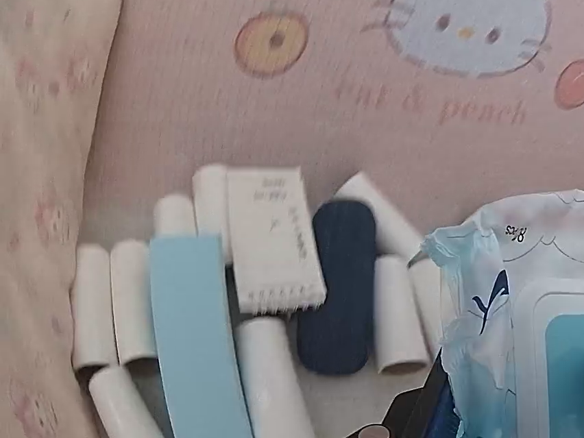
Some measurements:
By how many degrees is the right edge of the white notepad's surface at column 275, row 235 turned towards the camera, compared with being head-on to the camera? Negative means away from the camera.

-6

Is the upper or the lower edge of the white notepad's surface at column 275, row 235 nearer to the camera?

lower

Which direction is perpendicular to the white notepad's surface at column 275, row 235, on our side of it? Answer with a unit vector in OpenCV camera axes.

(0.13, -0.59, -0.79)

